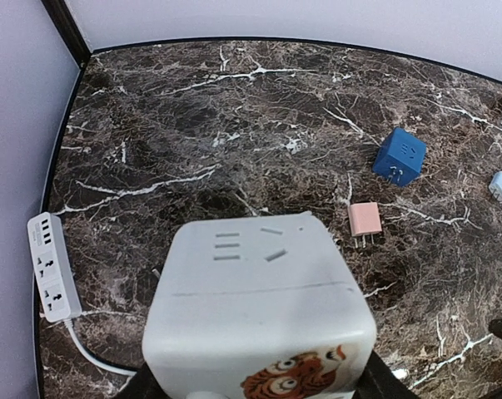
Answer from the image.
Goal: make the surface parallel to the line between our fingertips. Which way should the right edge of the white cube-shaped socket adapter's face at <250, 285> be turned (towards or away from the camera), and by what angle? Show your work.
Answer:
Normal (right, down, forward): [-0.05, -0.90, -0.43]
Line between the fingertips: [1.00, -0.02, -0.04]
Result: Turn it 1 degree away from the camera
